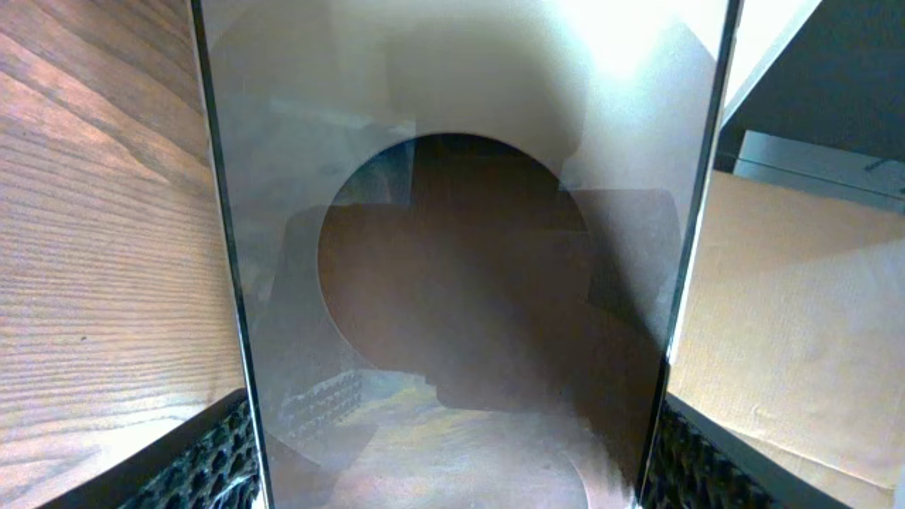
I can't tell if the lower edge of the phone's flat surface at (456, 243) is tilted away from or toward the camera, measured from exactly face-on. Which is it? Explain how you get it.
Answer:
Normal (right, down, forward): x=-0.02, y=0.31, z=-0.95
Result: Away from the camera.
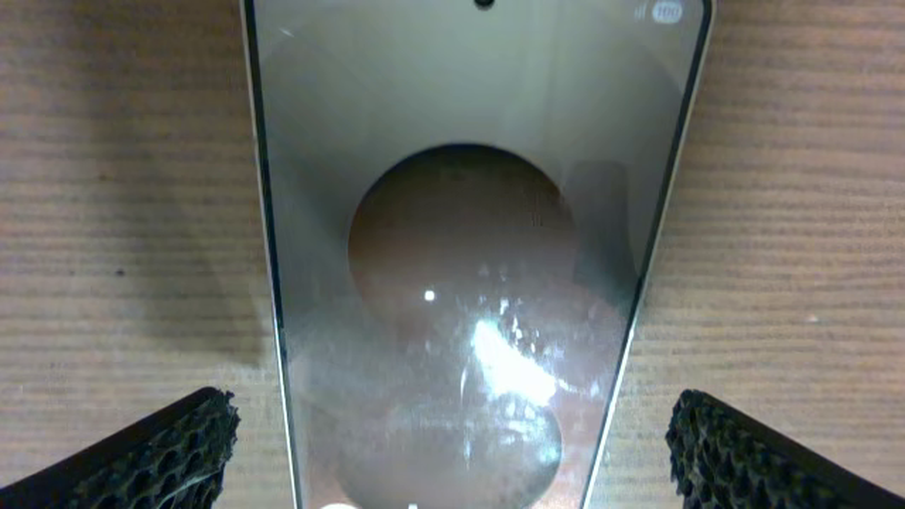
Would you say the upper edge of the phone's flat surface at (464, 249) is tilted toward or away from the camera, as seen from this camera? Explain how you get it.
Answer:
Normal (right, down, forward): x=0.05, y=0.38, z=-0.92
Result: Toward the camera.
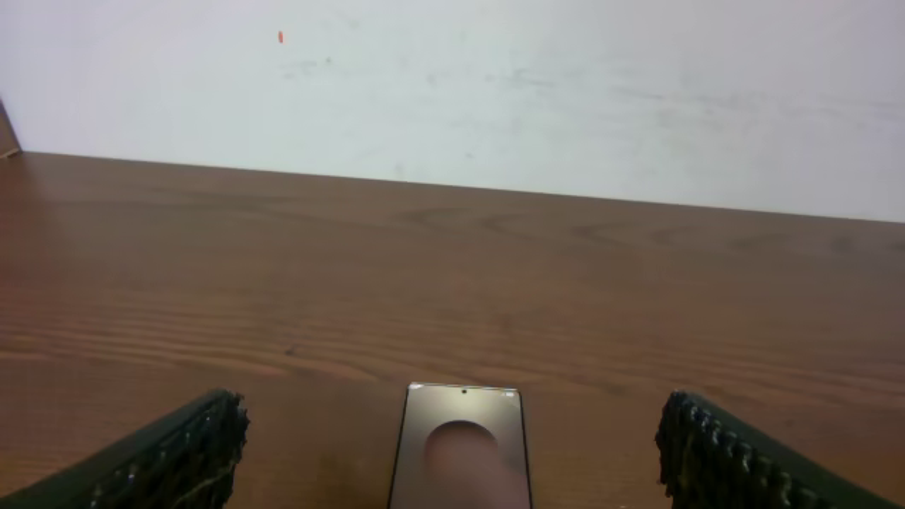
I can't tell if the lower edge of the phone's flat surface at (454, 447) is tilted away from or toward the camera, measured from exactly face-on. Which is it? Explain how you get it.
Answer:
Normal (right, down, forward): x=0.03, y=-0.83, z=-0.56
Result: Toward the camera.
